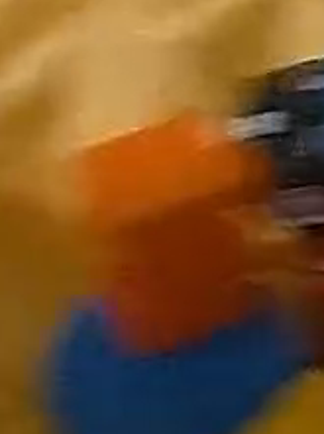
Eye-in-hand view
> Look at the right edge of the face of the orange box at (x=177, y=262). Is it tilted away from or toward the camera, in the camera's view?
away
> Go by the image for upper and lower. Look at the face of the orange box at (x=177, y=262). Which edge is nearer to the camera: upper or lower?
upper
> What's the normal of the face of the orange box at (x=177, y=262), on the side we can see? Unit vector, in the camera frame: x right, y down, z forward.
x=0.32, y=0.67, z=-0.67
